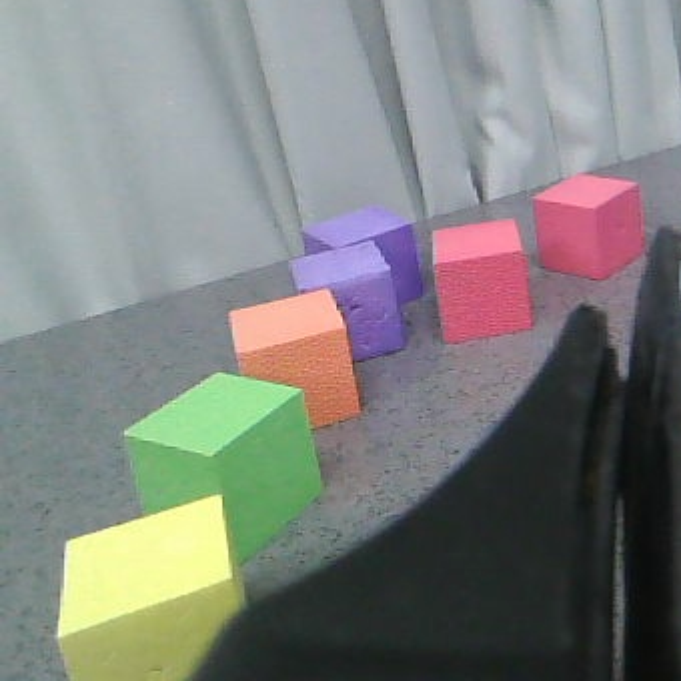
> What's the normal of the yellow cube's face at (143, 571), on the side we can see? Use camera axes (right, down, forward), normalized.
(-0.18, -0.88, -0.43)
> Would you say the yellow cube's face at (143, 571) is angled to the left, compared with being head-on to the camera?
yes
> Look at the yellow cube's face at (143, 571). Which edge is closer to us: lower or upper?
lower
